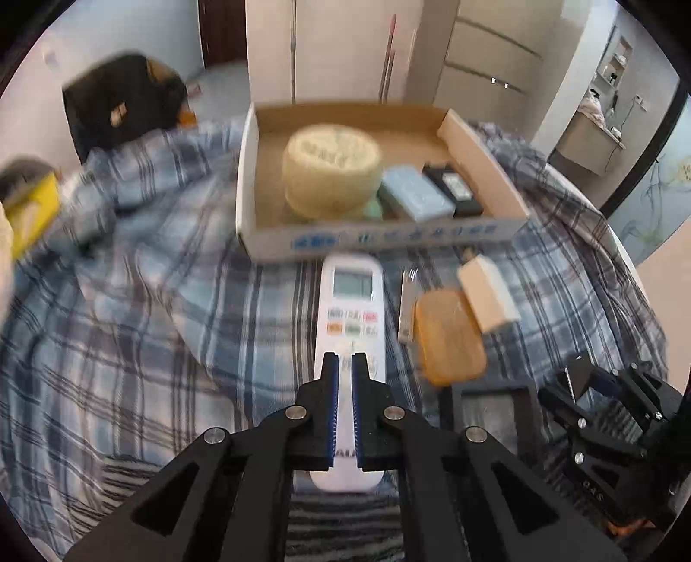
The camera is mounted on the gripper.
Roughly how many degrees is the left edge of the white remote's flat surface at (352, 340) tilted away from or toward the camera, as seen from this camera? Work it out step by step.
Normal (right, down, forward): (0.03, -0.51, -0.86)
Result: 3° toward.

